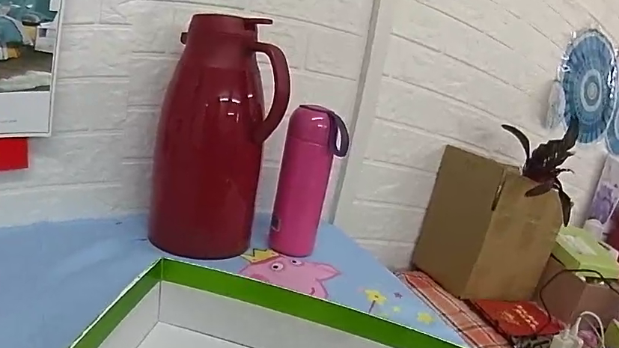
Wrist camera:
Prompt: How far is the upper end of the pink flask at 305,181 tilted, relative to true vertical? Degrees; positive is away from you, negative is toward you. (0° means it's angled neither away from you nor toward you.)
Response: 0

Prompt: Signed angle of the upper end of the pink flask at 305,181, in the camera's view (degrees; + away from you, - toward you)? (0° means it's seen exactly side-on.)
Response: -16

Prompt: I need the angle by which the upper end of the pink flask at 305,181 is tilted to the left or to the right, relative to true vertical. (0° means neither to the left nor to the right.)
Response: 1 degree to the right

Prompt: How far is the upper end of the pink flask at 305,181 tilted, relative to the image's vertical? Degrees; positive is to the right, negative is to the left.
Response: 13

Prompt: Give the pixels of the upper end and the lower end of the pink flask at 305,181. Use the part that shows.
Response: 321,106 and 287,256

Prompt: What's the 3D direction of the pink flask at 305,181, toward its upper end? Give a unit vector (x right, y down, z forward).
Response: (0.23, -0.94, -0.24)

